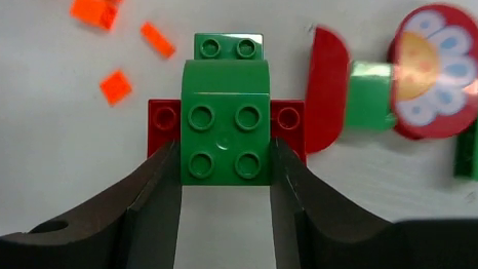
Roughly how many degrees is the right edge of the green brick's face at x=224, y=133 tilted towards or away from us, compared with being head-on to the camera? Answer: 4° towards
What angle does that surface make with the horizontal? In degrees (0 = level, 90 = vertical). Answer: 12°
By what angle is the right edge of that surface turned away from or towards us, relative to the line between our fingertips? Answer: 1° towards
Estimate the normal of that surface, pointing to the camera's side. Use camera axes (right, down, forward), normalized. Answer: x=-0.03, y=0.02, z=-1.00
